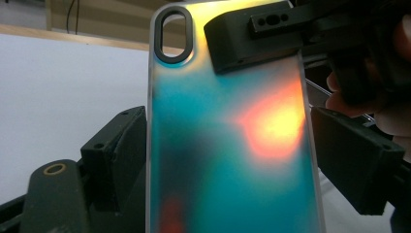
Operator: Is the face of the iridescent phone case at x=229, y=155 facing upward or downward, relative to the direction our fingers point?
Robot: up
